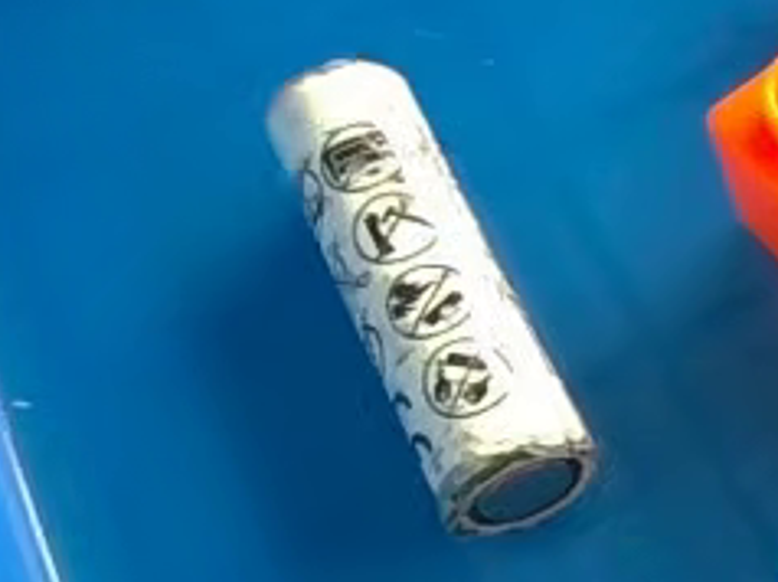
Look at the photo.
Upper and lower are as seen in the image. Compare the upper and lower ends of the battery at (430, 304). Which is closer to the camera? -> lower
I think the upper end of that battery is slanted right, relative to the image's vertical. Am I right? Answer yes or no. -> no
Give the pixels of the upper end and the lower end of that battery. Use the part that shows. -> (323, 67) and (530, 525)
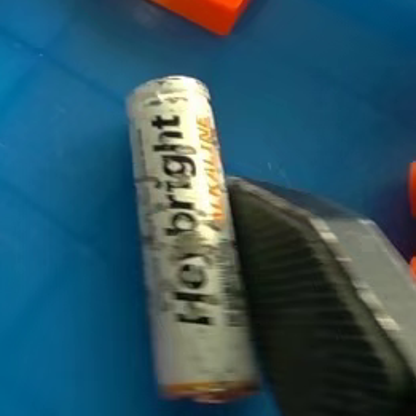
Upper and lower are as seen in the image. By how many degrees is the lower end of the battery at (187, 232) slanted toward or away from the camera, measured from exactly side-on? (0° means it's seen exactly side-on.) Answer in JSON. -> {"direction": "toward", "degrees": 14}
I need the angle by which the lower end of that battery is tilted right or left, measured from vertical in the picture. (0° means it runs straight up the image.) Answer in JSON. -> {"direction": "right", "degrees": 8}
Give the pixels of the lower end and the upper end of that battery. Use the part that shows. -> (211, 401) and (165, 77)
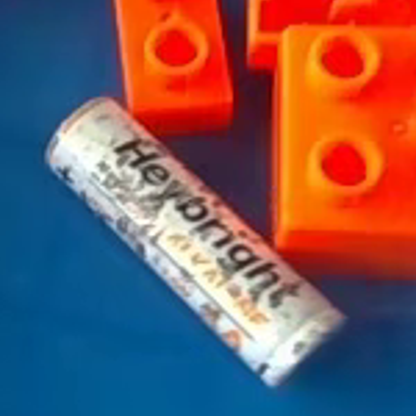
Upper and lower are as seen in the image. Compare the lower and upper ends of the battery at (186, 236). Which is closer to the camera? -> lower
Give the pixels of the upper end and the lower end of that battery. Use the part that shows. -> (69, 116) and (307, 360)
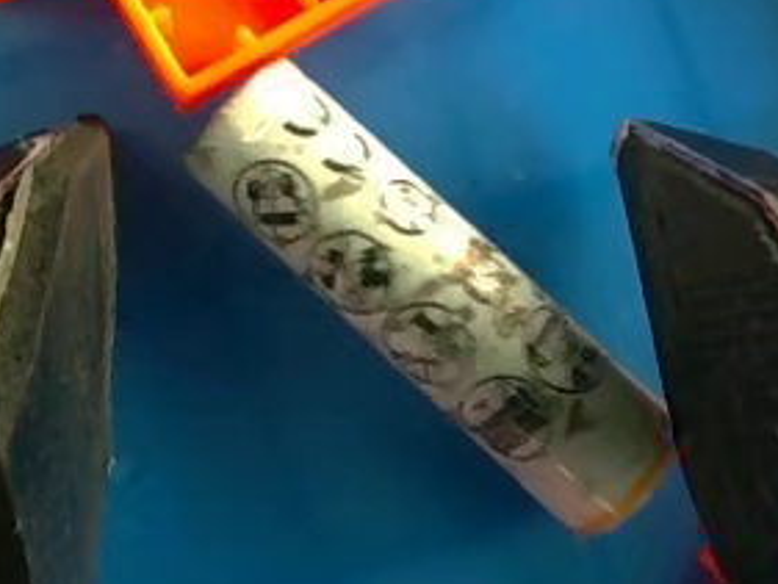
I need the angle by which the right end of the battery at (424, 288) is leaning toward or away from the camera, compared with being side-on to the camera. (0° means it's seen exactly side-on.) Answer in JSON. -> {"direction": "away", "degrees": 11}
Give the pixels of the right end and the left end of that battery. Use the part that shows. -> (650, 495) and (224, 104)
